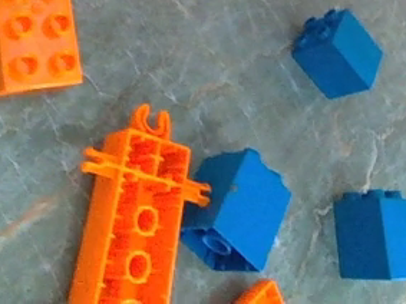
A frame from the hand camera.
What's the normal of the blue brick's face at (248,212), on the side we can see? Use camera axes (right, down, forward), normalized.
[0.63, -0.12, -0.77]
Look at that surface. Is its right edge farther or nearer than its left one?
Farther
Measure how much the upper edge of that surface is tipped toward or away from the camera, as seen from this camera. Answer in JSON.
{"direction": "away", "degrees": 5}
